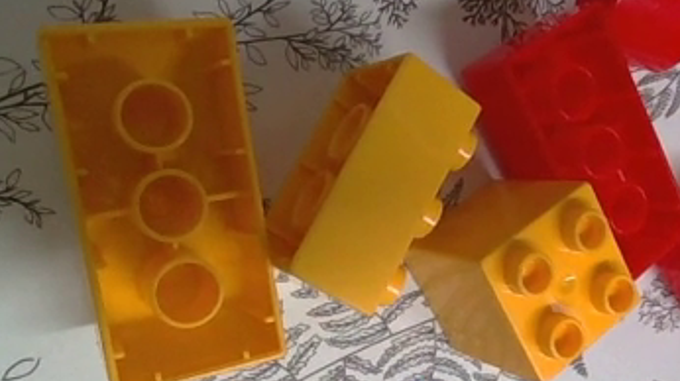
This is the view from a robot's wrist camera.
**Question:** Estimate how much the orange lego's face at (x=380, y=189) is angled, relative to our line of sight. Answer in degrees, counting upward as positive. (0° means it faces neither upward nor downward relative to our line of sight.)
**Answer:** -1

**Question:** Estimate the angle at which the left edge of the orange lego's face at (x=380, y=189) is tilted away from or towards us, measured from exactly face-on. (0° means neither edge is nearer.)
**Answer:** Towards by 24°.

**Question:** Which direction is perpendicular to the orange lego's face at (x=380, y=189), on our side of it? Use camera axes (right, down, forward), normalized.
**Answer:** x=0.35, y=0.01, z=-0.94

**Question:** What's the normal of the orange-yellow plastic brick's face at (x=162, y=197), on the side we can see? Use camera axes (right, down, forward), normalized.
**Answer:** x=0.30, y=0.02, z=-0.95

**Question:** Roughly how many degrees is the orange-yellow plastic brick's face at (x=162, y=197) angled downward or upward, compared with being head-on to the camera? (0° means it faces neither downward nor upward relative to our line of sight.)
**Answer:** Down by 1°.

